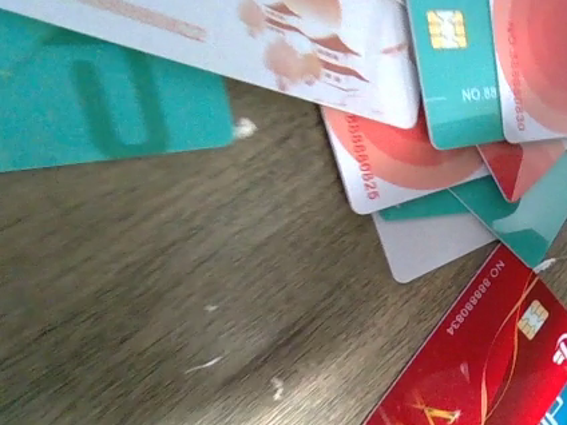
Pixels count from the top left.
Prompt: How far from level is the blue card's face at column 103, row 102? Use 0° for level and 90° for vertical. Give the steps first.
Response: Normal (right, down, forward): (0.26, 0.01, -0.96)
Up: (0.26, 0.00, -0.97)
Result: 1°.

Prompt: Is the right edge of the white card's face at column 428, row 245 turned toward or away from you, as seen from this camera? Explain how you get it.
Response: Normal (right, down, forward): (0.26, 0.04, -0.96)
Result: Away.

